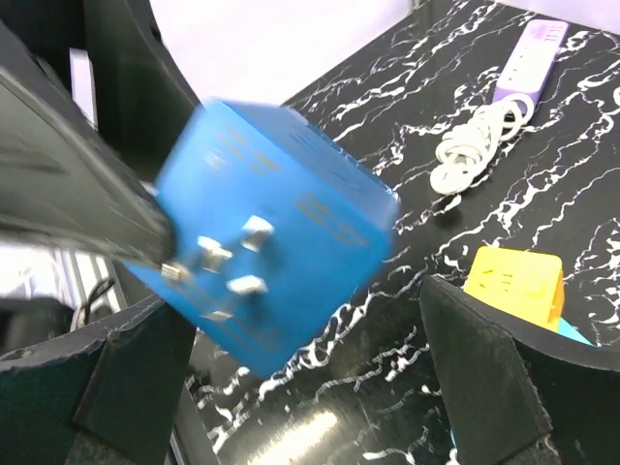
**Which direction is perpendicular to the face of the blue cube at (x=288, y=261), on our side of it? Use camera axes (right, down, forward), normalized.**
x=-0.24, y=0.28, z=-0.93

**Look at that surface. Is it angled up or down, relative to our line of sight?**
Down.

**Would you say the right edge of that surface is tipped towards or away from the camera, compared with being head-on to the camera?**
Towards the camera.

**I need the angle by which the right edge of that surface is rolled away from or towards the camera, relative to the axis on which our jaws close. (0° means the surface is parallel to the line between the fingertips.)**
13° towards the camera.

